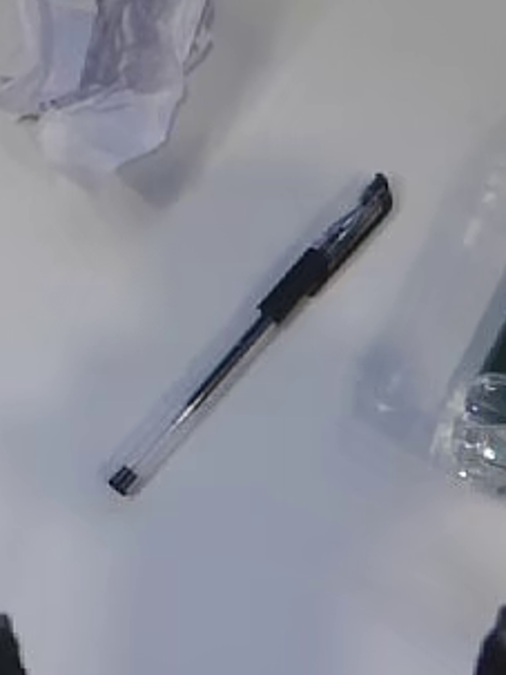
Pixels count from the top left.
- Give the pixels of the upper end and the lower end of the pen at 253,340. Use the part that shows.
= 390,182 and 118,493
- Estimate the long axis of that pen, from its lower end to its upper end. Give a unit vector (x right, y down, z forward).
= [0.66, -0.75, 0.10]
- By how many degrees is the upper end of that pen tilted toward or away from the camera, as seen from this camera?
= away from the camera by 6°
